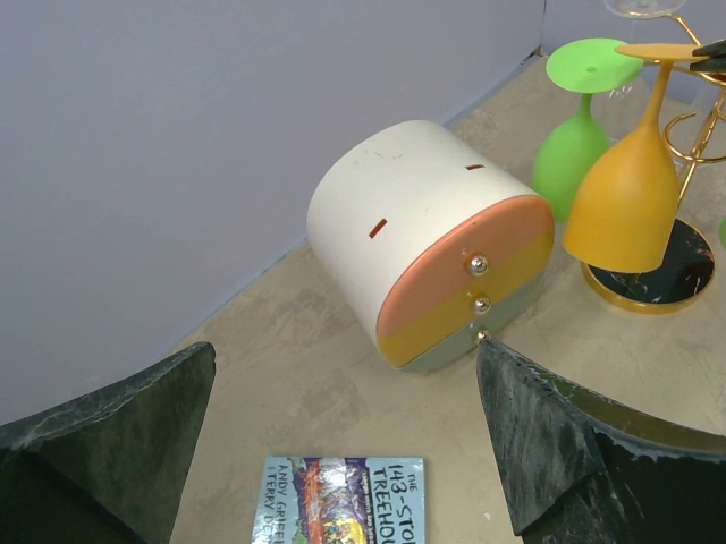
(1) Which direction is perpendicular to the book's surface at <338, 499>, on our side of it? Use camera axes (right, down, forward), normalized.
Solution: x=-0.23, y=-0.57, z=-0.79
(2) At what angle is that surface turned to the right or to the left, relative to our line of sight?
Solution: to the left by 16°
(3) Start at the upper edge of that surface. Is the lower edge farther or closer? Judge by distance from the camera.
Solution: closer
